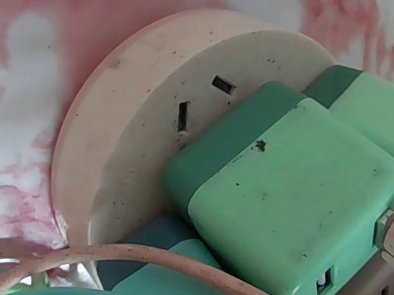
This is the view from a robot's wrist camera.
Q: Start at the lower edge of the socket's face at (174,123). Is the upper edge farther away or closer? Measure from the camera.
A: Closer
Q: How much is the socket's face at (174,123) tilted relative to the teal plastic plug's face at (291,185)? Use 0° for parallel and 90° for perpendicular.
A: 71 degrees
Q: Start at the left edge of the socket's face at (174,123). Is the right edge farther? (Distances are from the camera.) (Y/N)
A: Y
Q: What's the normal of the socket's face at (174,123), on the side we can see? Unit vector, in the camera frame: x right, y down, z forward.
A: x=0.48, y=0.36, z=-0.80
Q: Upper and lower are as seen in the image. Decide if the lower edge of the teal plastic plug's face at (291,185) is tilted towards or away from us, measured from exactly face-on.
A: Towards us
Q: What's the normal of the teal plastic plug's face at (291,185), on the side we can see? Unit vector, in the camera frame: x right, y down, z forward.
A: x=-0.20, y=-0.59, z=-0.78
